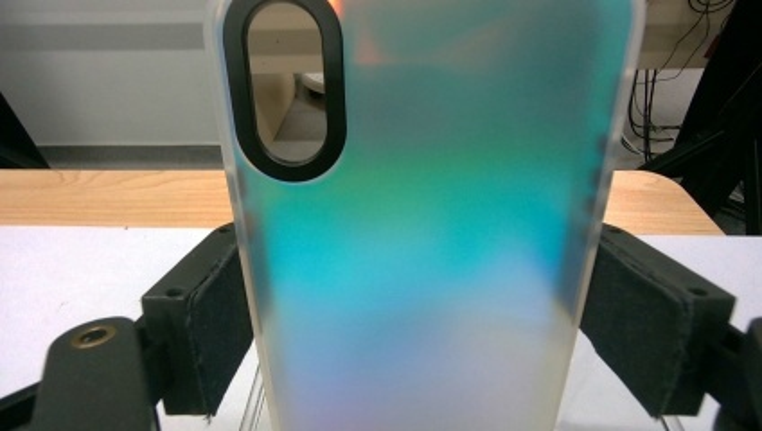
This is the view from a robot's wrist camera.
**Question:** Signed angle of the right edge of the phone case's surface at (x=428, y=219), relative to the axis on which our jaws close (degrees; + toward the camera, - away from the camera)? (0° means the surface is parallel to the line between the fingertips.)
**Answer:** -1

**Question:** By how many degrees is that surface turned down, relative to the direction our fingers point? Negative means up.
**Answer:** 8

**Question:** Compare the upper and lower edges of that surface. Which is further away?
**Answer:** The lower edge

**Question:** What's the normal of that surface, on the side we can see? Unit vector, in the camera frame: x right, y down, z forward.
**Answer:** x=0.03, y=0.44, z=-0.90

